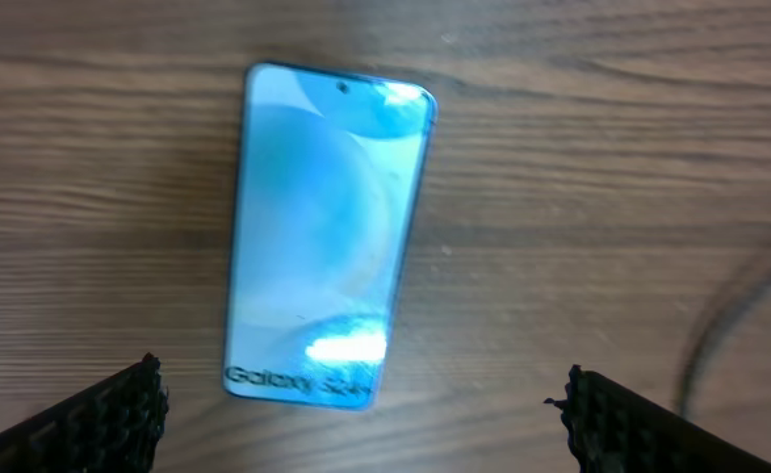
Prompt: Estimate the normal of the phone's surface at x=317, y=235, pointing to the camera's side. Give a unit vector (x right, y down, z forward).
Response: [0.09, 0.33, -0.94]

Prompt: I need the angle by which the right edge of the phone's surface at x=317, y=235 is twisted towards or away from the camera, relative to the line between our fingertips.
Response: 3° away.

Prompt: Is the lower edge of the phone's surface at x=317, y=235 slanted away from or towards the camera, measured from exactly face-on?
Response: Away.

